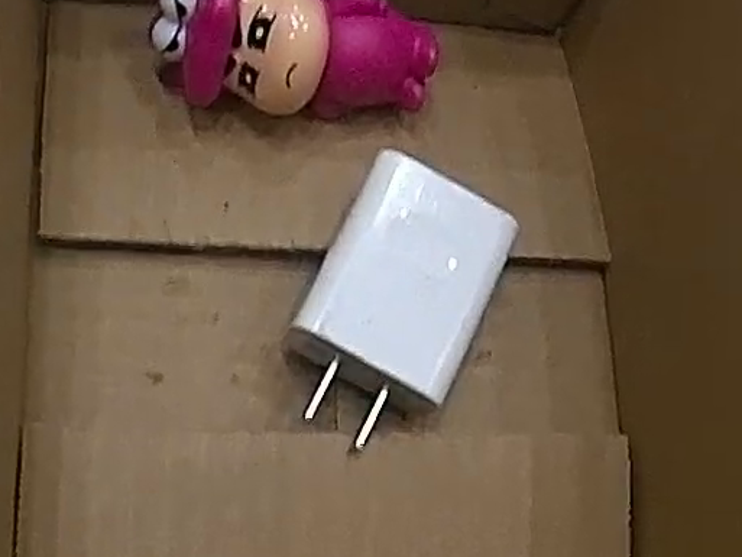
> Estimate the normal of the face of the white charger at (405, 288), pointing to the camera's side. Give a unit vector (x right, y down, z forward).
x=0.21, y=-0.25, z=-0.95
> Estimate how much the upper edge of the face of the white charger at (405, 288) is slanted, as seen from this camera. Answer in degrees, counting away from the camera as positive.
14
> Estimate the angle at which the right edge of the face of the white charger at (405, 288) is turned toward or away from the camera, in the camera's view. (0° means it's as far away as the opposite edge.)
15 deg away.
